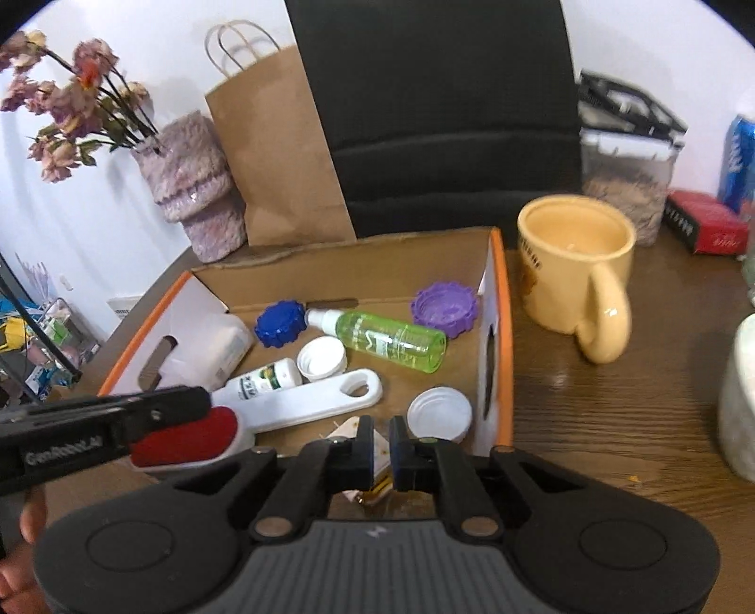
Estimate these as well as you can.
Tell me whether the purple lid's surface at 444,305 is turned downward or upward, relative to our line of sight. up
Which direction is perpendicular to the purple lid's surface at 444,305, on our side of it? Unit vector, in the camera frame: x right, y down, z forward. [-0.23, -0.68, -0.69]
